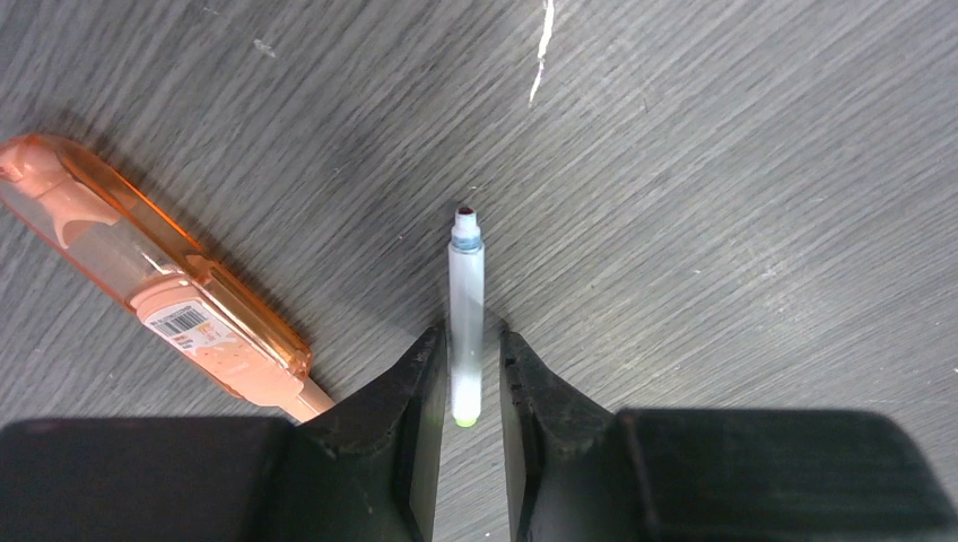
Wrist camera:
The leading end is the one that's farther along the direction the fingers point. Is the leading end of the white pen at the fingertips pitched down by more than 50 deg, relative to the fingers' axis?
No
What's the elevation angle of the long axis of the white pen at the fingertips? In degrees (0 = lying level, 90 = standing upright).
4 deg
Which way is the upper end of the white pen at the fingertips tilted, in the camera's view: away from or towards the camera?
Towards
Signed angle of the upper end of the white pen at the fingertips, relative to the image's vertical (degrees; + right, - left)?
0
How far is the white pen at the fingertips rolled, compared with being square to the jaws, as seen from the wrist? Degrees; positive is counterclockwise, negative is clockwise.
-1
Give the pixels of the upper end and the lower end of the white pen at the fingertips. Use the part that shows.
[466, 207] and [466, 426]
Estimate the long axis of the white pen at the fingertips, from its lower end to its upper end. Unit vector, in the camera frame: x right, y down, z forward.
x=0.01, y=-0.82, z=-0.57
